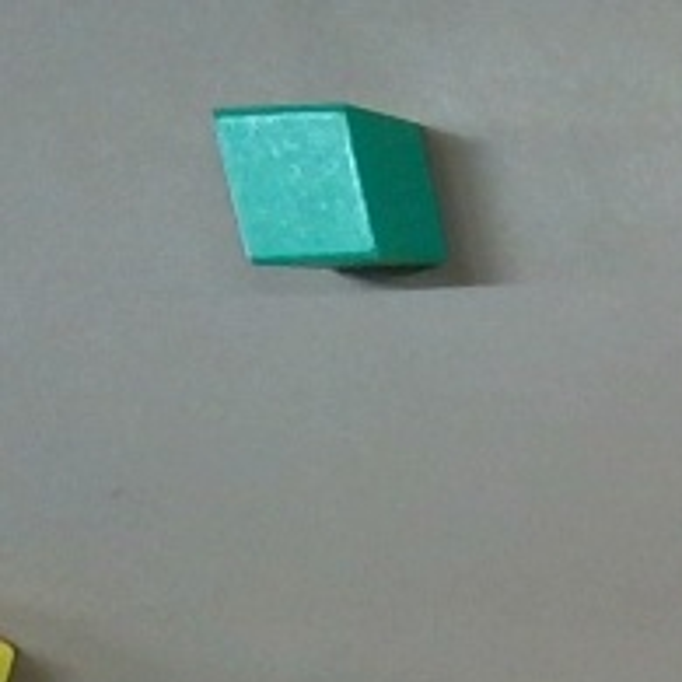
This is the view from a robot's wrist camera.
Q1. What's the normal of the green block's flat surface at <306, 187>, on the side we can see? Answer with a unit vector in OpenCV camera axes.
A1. (-0.49, 0.07, -0.87)

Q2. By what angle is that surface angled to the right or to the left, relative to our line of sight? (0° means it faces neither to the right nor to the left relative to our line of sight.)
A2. Left by 30°

